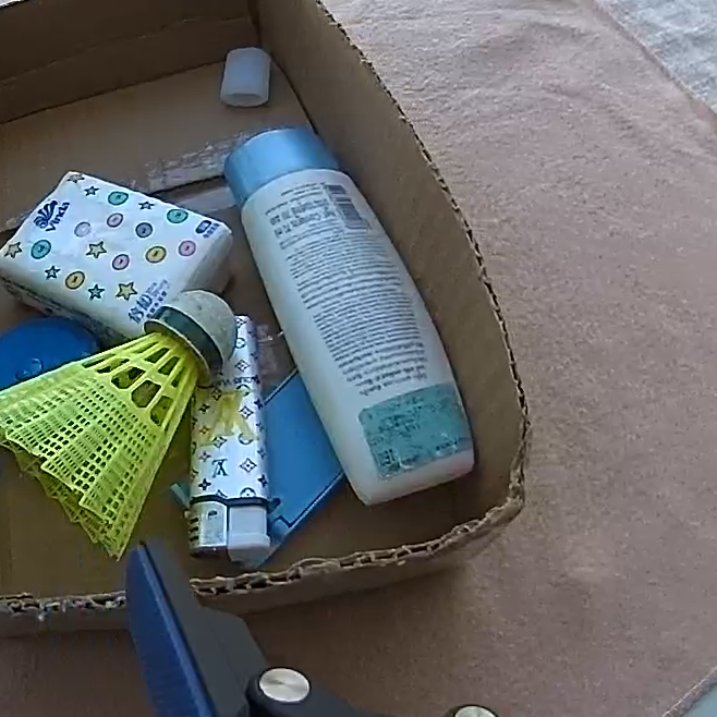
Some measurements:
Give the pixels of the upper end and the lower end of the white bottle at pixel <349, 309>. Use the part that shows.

<259, 133> and <421, 493>

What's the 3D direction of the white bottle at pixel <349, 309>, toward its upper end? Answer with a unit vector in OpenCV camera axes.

(-0.35, -0.81, 0.46)

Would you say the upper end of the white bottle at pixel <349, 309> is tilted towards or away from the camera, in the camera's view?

away

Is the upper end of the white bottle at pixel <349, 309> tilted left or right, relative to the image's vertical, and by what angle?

24 degrees left

